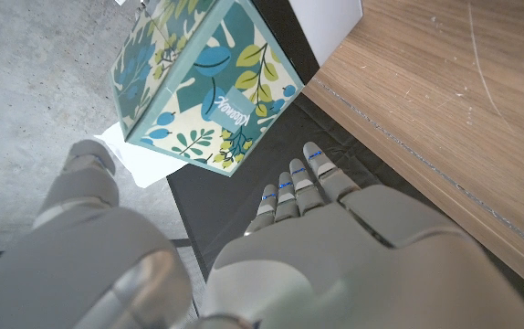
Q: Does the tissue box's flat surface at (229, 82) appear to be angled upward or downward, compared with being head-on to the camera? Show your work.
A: Normal (right, down, forward): x=0.49, y=0.65, z=-0.58
Result: Downward.
